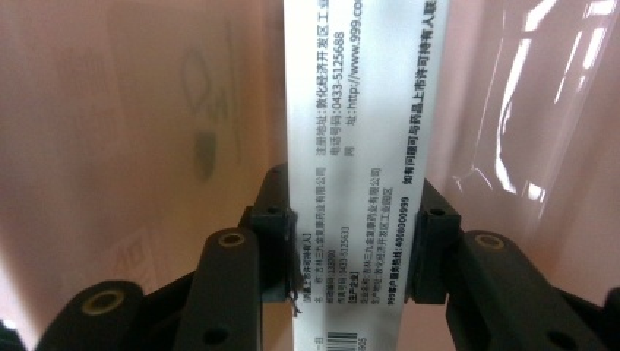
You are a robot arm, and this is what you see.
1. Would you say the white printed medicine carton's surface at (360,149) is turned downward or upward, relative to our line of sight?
Downward.
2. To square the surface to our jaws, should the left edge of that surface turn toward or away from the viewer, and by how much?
Turn it 3 degrees toward the viewer.
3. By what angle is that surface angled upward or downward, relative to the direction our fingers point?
5 degrees downward.
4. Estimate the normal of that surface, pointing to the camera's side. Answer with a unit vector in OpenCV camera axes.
[-0.05, 0.39, -0.92]
